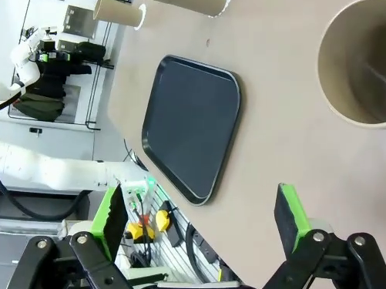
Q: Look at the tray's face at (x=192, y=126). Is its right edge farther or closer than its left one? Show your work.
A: Normal (right, down, forward): x=-0.82, y=-0.06, z=-0.56
Result: closer
